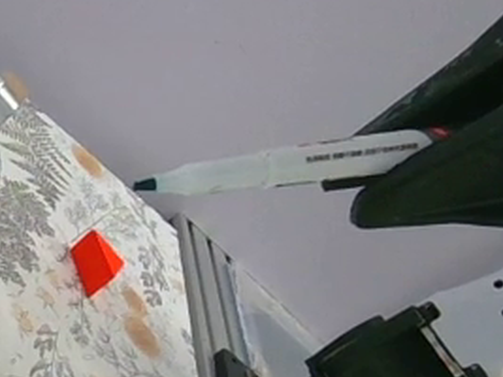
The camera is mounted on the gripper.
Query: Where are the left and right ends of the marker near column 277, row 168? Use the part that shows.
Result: column 132, row 189 and column 443, row 145
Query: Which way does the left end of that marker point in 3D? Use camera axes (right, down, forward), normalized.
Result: [-0.89, 0.09, -0.44]
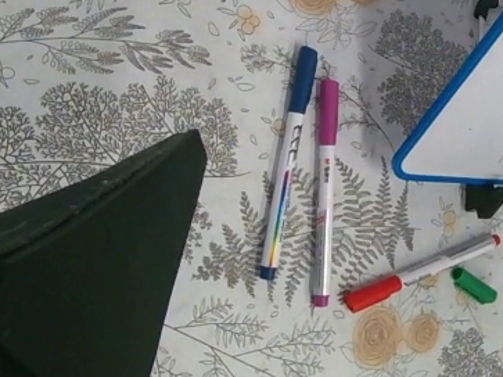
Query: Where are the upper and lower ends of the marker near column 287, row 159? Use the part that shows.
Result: column 309, row 47 and column 264, row 279
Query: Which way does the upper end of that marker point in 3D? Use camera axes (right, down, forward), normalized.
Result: [0.18, -0.98, -0.01]
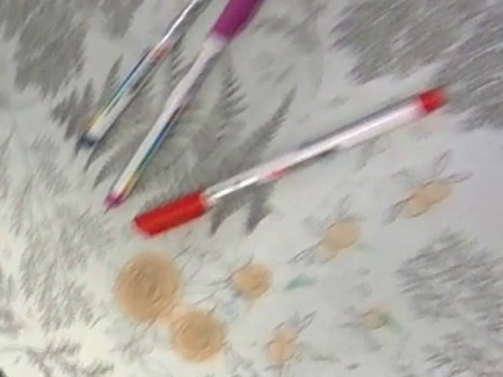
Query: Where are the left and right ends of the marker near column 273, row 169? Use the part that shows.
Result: column 137, row 228 and column 445, row 94
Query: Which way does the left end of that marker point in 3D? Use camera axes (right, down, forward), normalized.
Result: [-0.87, 0.37, 0.32]
